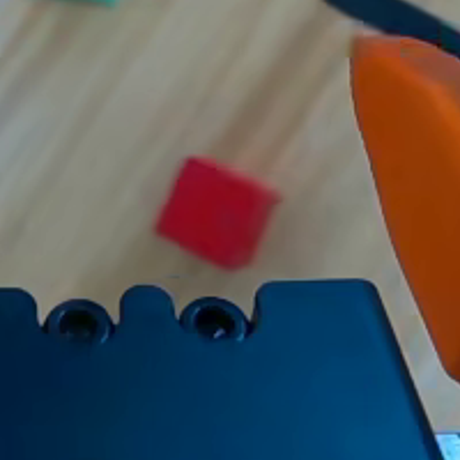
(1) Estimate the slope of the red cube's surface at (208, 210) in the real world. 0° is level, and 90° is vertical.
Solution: 2°.
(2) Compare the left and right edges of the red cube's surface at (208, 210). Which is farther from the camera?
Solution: Left.
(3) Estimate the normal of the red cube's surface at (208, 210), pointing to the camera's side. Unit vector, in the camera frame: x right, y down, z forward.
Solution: [-0.25, 0.01, -0.97]
